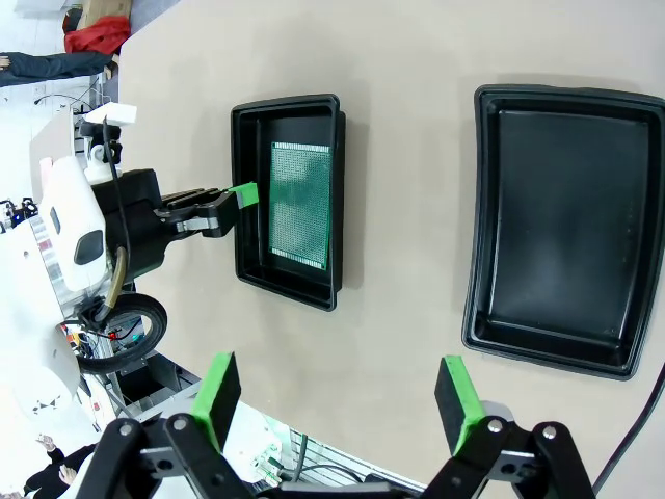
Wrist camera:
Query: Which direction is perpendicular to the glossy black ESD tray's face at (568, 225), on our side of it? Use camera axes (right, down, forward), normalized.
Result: [-0.57, 0.21, -0.80]
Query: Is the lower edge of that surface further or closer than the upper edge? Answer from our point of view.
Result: Further
